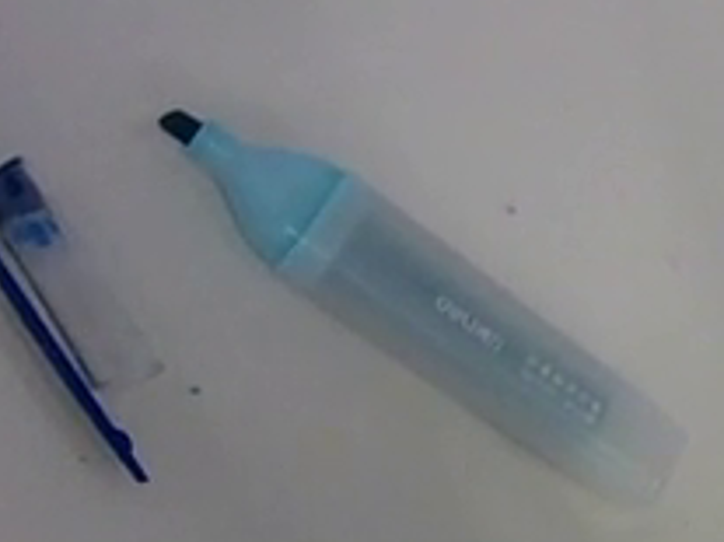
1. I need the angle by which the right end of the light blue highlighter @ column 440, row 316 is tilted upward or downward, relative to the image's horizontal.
down by 35 degrees
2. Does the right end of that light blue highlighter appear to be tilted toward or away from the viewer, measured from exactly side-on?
away
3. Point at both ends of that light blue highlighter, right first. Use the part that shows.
column 668, row 478 and column 163, row 119
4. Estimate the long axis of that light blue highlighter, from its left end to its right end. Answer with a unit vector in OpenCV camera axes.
(0.80, 0.58, 0.15)
